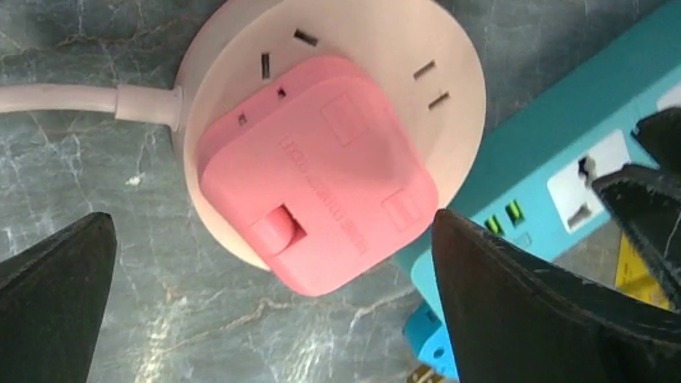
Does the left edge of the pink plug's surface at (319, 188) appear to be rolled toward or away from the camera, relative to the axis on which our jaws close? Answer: Toward.
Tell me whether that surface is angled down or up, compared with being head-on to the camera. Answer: Down.
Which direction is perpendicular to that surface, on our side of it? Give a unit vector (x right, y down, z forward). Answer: [0.30, 0.51, -0.80]
